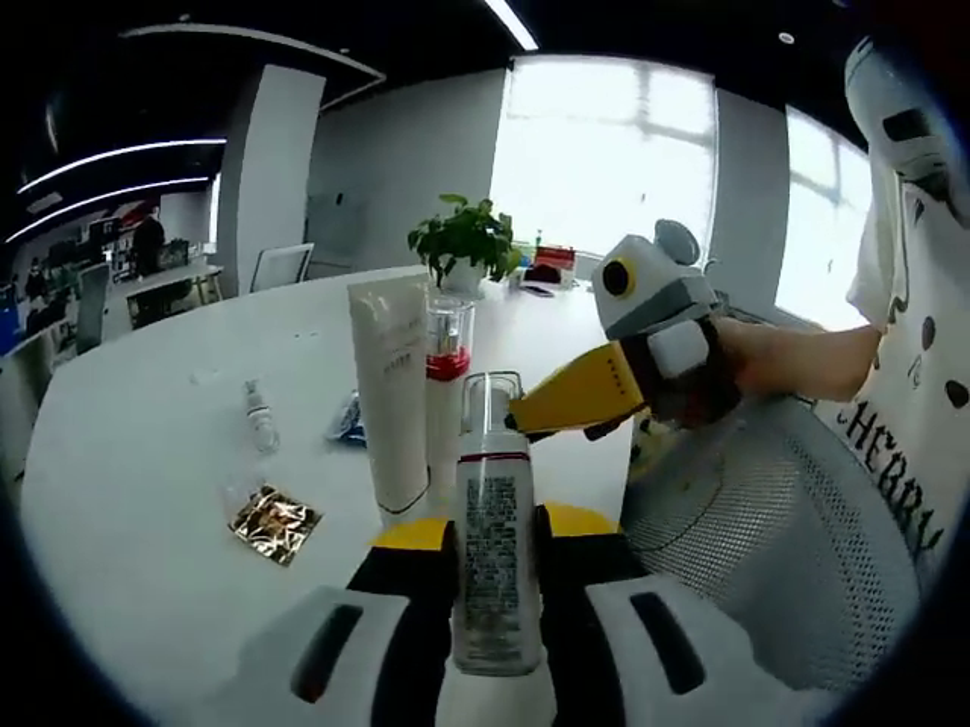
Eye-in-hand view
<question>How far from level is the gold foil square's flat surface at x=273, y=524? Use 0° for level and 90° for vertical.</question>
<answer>3°</answer>
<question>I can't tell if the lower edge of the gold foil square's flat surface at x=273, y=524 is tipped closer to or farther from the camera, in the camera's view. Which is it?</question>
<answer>Closer</answer>
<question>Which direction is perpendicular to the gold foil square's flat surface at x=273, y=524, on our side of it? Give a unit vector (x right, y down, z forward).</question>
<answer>x=0.15, y=-0.90, z=-0.40</answer>
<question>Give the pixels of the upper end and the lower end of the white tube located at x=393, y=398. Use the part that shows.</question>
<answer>x=390, y=275 and x=406, y=521</answer>
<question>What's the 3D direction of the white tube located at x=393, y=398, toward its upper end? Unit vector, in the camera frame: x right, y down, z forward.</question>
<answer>x=0.07, y=-0.93, z=-0.36</answer>
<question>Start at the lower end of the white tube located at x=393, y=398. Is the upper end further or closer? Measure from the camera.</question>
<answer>Closer</answer>
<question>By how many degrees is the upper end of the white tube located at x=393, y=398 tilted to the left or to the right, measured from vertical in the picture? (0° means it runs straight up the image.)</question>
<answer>4° left</answer>
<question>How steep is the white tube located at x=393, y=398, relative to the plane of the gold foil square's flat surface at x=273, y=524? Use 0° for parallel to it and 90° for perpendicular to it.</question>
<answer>84°</answer>
